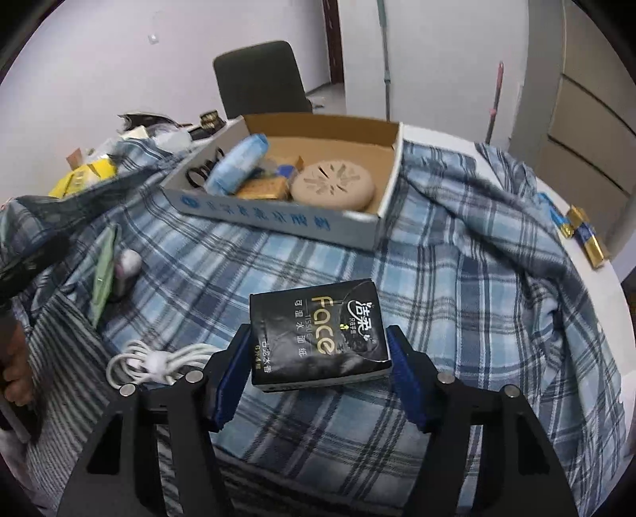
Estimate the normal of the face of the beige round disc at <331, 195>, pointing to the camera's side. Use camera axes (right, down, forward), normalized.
[-0.10, -0.61, -0.79]

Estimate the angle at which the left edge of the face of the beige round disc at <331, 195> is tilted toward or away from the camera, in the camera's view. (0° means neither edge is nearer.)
6° away from the camera

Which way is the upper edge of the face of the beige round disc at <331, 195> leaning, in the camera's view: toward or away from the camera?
away from the camera

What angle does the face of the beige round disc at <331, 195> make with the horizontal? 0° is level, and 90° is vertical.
1°

